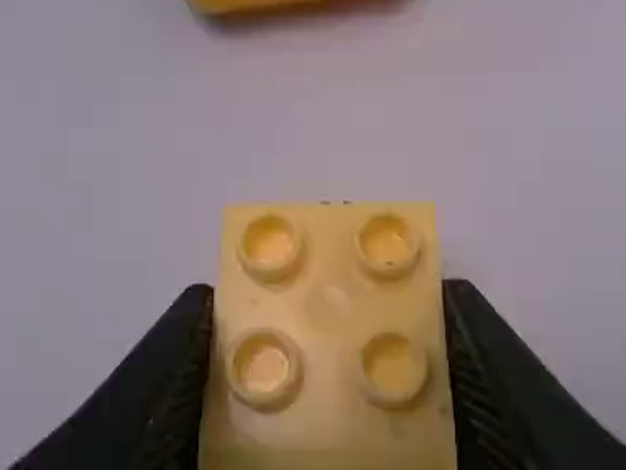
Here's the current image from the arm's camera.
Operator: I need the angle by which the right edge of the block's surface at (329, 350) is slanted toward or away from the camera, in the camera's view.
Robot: toward by 2 degrees
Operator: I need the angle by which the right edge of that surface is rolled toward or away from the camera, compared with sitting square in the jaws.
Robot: toward by 1 degree
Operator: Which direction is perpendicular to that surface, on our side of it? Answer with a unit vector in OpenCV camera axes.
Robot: x=-0.05, y=-0.29, z=-0.95
